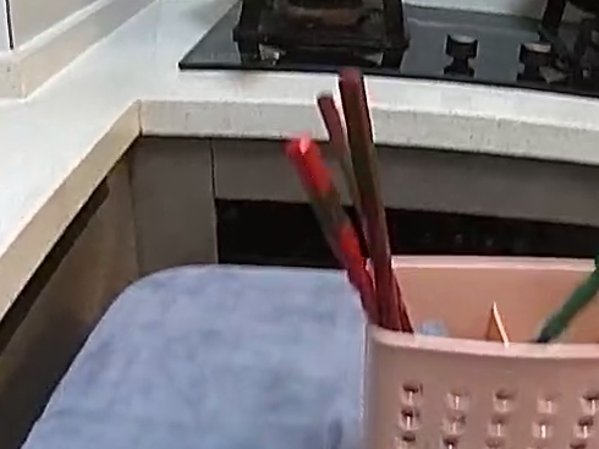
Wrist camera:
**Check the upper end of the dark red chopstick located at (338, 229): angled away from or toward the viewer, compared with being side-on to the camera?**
toward the viewer

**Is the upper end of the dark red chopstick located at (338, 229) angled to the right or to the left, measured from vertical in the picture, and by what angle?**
25° to the left

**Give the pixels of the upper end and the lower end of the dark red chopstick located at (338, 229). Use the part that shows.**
(295, 137) and (380, 322)

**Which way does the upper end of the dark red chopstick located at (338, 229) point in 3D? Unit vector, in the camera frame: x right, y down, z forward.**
[-0.35, -0.68, -0.65]

